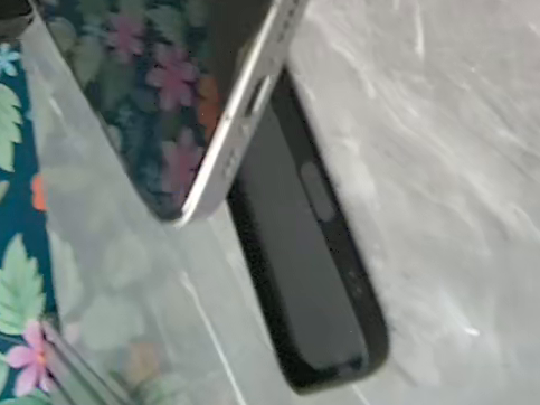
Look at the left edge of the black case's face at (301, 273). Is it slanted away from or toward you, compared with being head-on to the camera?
Away.
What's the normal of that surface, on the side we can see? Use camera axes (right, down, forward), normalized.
x=-0.86, y=0.30, z=-0.42
